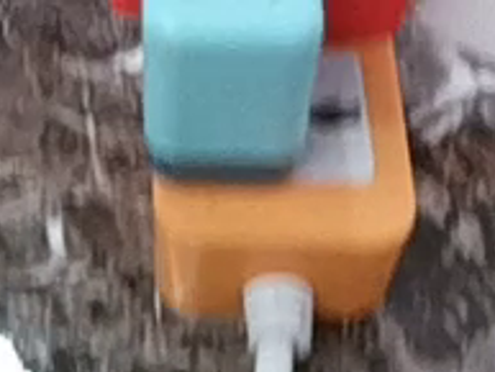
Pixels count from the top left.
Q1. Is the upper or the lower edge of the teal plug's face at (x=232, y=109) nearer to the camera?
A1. Upper.

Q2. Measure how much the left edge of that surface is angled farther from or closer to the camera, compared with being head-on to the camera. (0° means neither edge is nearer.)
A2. Closer by 7°.

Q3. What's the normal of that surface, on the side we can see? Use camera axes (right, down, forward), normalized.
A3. [0.07, 0.85, -0.53]

